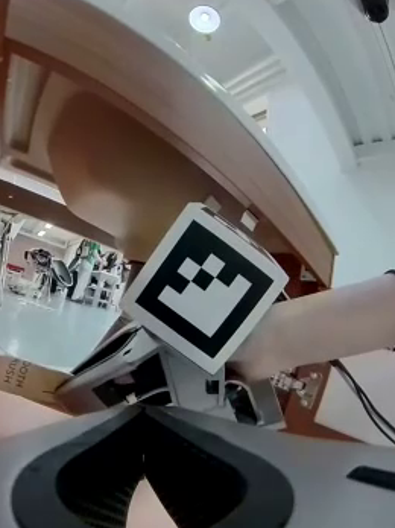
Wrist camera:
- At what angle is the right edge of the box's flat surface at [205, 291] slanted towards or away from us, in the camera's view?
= 7° away from us.
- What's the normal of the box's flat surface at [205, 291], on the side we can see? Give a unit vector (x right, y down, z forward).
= x=0.08, y=-0.02, z=-1.00
